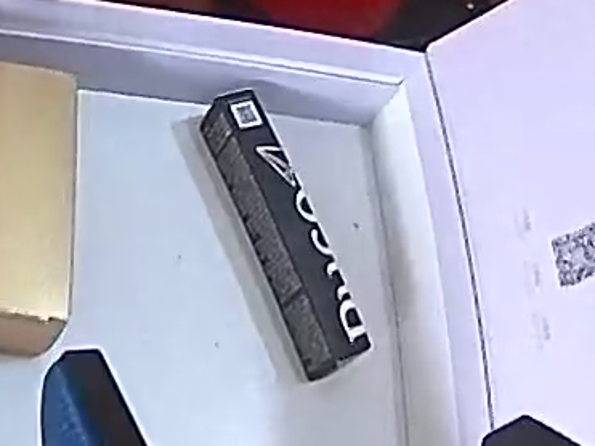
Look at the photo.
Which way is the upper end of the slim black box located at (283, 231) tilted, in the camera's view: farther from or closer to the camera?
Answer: Farther from the camera.
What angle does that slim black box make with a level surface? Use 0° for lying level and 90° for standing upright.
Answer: 0 deg.
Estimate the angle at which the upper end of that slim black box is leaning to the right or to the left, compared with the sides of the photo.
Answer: To the left by 24 deg.
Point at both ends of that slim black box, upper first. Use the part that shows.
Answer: (219, 96) and (343, 369)
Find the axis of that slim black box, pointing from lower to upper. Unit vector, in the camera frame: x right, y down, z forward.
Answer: [-0.42, -0.88, 0.23]
